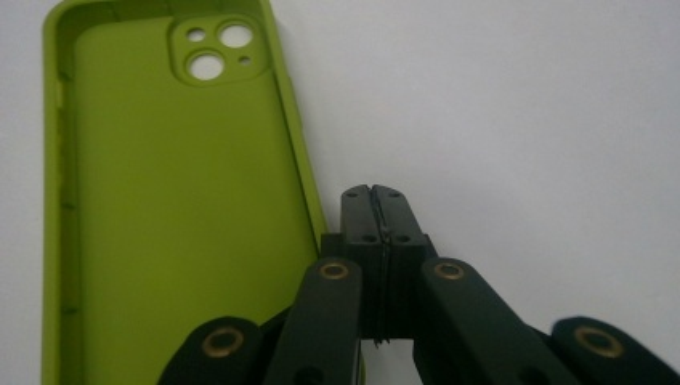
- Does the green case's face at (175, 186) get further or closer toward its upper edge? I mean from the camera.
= Further
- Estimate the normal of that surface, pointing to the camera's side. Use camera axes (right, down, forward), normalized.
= [0.10, -0.34, -0.94]
